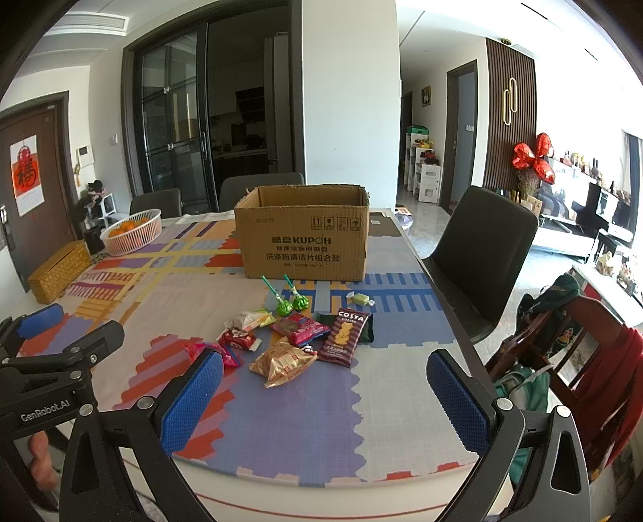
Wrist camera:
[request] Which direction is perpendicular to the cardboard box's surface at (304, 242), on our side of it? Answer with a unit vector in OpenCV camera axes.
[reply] (-0.09, 0.54, -0.84)
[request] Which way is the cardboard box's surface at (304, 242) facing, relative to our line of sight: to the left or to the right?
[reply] left
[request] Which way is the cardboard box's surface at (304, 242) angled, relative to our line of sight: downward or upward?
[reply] down
